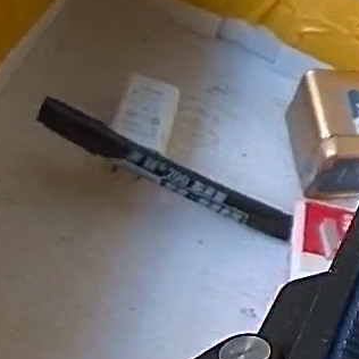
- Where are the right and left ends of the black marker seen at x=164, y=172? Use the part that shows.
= x=292, y=230 and x=40, y=107
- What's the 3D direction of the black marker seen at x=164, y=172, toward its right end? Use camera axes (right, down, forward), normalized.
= (0.91, 0.40, 0.12)
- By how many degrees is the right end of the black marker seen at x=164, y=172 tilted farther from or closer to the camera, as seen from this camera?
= 6° farther from the camera
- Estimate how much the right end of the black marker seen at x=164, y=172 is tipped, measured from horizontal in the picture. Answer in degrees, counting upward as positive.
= -26
